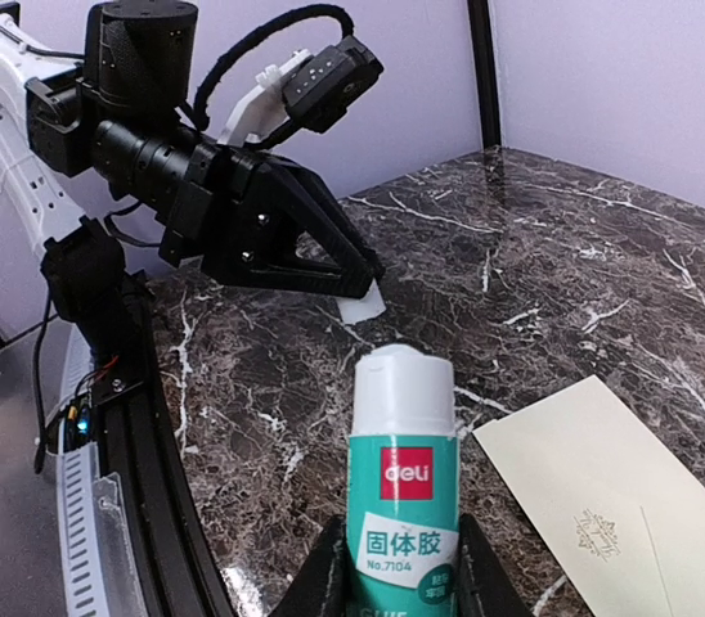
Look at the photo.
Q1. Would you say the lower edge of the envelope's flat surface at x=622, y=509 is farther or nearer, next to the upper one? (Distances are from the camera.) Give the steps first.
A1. Normal (right, down, forward): [-0.20, -0.80, -0.56]
Result: nearer

